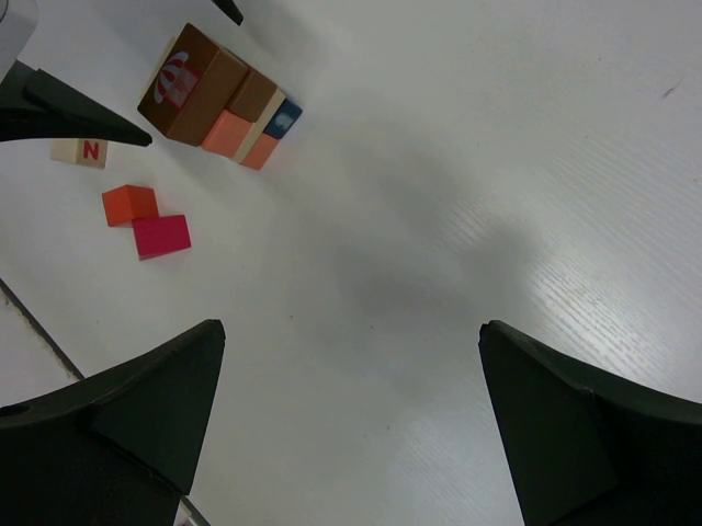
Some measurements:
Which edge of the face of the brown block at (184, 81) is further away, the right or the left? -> left
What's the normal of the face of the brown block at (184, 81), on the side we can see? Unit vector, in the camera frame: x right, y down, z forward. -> [-0.31, 0.04, -0.95]
